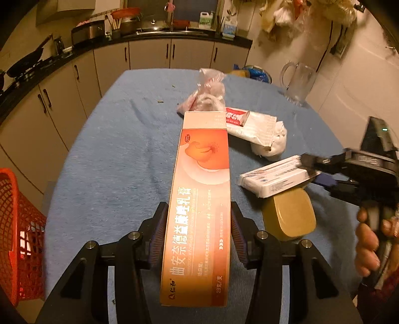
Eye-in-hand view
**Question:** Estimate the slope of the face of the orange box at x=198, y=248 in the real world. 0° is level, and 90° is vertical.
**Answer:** 8 degrees

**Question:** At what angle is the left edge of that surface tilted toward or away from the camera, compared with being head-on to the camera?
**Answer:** 0 degrees

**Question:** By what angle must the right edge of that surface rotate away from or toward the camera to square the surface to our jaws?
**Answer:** turn it 1 degree away from the camera

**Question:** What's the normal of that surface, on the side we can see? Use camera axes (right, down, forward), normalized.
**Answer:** (0.01, -0.62, -0.78)

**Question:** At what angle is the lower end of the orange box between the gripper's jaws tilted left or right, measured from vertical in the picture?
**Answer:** 2 degrees left

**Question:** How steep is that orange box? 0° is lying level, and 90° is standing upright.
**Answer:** 3 degrees

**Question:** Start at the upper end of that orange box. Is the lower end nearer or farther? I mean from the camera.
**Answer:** nearer

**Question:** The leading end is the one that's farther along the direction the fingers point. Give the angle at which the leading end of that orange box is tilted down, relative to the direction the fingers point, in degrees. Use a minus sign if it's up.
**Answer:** -40

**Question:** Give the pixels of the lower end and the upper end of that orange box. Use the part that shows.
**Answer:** x=194, y=308 and x=202, y=110

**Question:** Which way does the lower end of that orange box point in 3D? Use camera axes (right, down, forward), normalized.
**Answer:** (-0.03, 0.80, -0.59)

